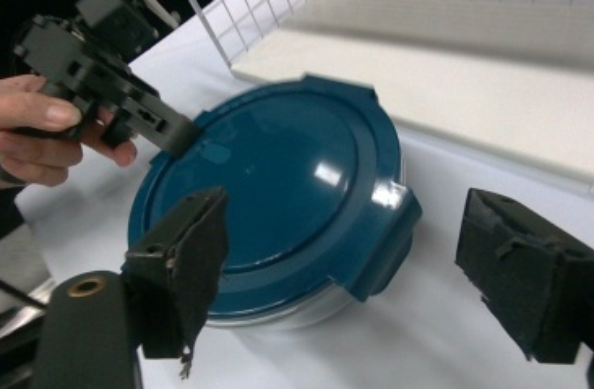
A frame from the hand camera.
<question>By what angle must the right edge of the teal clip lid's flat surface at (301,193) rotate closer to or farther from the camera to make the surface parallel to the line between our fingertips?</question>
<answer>Turn it farther from the camera by 18°.</answer>
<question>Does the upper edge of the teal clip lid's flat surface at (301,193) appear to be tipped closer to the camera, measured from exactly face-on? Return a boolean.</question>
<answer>False</answer>
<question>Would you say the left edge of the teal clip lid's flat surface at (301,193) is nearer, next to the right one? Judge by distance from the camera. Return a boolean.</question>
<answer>False</answer>
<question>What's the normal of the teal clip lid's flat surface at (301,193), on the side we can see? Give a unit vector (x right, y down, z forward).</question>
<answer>x=-0.32, y=-0.58, z=-0.75</answer>
